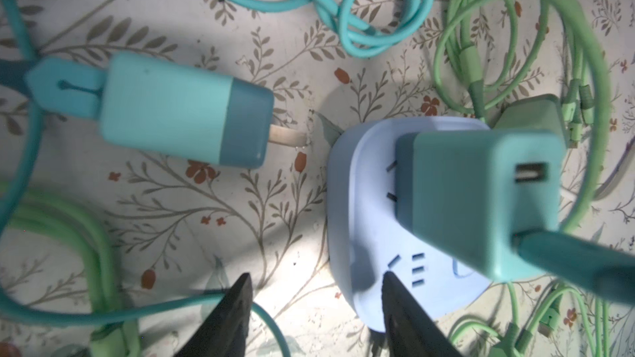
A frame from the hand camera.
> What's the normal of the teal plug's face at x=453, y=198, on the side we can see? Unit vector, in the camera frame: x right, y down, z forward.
x=-0.96, y=0.07, z=-0.26
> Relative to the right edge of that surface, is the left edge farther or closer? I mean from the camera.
farther
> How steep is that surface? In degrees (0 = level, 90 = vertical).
86°
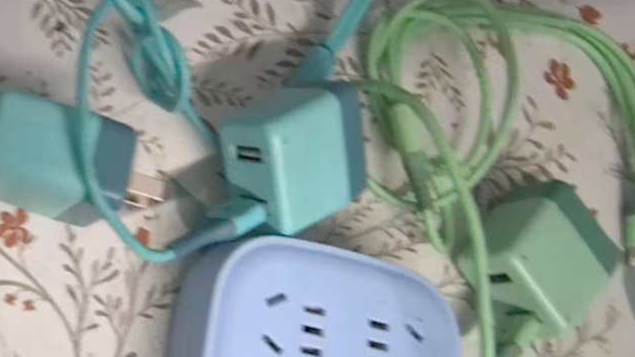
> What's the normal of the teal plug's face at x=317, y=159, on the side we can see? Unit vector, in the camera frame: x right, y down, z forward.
x=0.76, y=0.10, z=-0.64
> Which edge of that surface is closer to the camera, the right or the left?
left
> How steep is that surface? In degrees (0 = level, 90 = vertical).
21°
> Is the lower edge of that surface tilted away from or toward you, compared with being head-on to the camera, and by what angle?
away by 7°
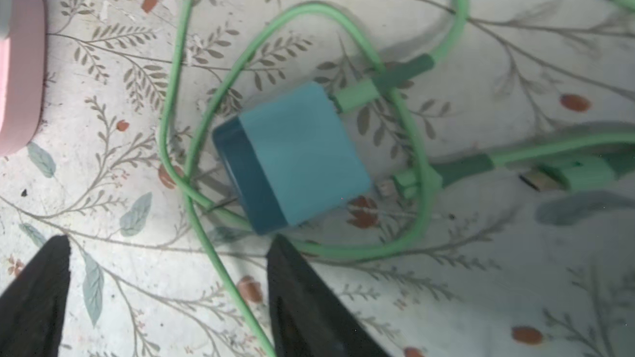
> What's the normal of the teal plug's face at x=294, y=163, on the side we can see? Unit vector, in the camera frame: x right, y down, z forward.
x=0.16, y=0.15, z=-0.98
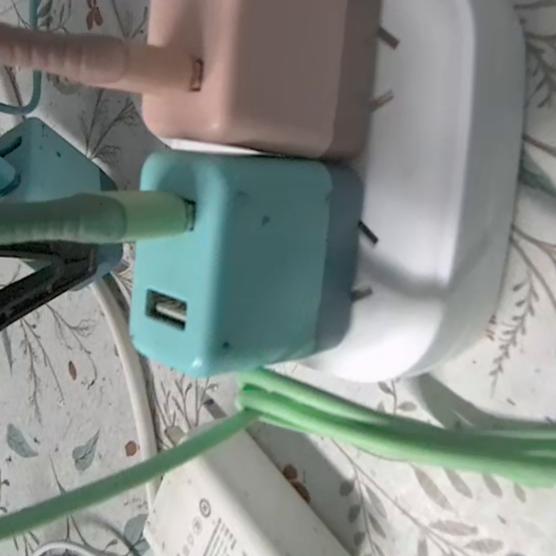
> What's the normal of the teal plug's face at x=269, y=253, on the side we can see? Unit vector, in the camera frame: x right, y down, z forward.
x=0.73, y=0.18, z=-0.66
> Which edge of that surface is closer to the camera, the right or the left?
left
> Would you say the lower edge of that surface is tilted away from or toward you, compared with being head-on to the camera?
away
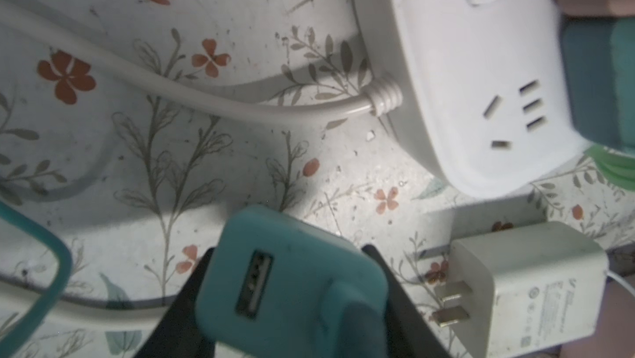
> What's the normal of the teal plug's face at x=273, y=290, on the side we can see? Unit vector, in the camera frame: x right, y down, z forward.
x=0.08, y=-0.06, z=-1.00
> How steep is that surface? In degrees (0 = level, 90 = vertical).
32°
